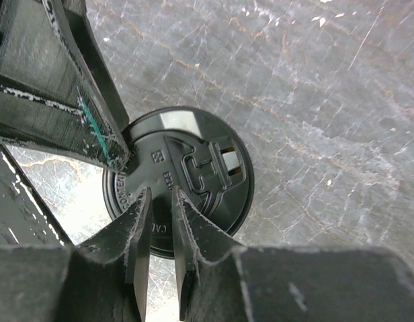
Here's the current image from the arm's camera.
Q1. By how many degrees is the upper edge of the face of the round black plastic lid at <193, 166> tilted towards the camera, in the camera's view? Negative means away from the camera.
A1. -9

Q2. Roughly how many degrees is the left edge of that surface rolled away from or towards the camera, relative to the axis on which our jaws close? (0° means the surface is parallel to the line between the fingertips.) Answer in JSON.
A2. {"direction": "away", "degrees": 9}

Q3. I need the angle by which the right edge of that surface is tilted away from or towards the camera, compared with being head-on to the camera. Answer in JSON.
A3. {"direction": "towards", "degrees": 4}

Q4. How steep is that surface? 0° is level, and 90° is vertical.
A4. 1 degree

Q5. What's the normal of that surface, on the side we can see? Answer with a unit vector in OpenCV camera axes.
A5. (-0.02, -0.17, -0.99)

